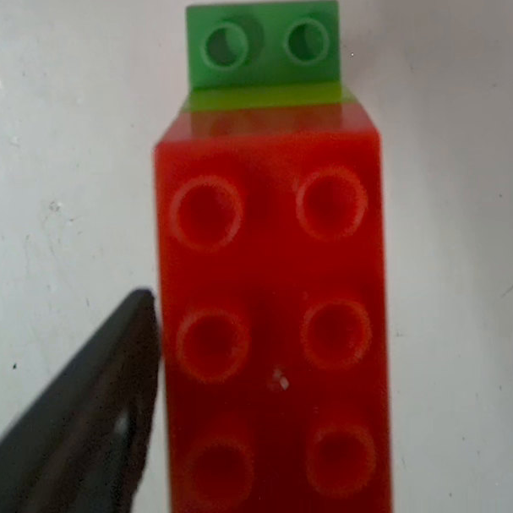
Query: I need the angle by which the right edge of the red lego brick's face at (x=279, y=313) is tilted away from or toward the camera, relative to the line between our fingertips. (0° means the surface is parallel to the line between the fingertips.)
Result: 6° away from the camera
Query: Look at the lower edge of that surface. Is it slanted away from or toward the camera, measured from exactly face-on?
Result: away from the camera
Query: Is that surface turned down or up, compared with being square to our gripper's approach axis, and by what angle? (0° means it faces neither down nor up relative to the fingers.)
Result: 26° up
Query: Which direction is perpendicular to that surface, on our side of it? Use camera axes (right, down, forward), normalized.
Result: (-0.02, 0.38, -0.92)
